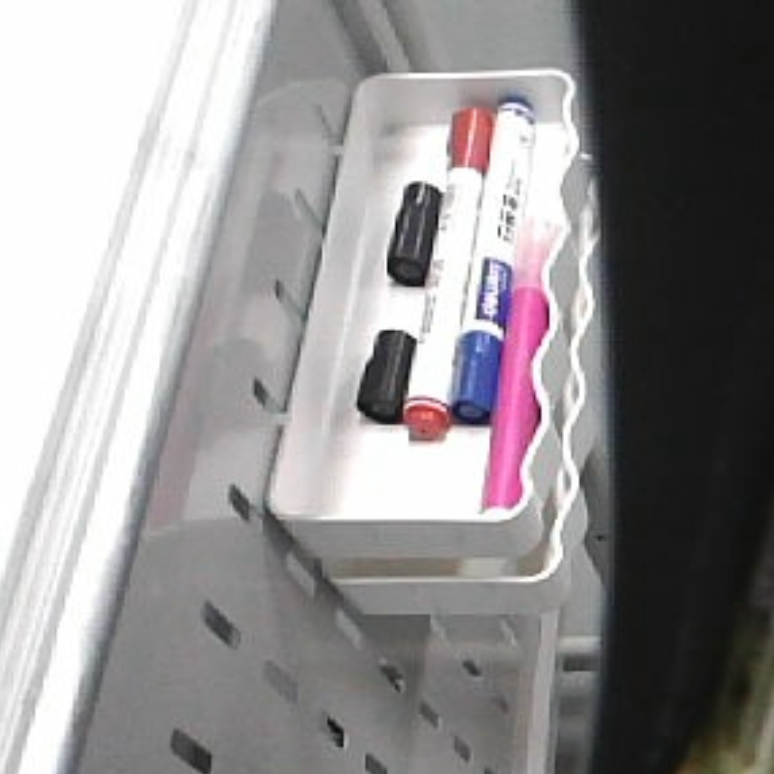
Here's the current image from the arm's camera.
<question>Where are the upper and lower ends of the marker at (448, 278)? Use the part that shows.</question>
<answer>(477, 106) and (421, 441)</answer>
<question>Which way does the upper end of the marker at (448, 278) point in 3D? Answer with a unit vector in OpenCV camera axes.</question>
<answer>x=0.17, y=-0.81, z=0.56</answer>
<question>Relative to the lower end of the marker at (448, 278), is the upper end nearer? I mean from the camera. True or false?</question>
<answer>False</answer>
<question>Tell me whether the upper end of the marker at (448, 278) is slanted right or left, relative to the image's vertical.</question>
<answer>Right</answer>
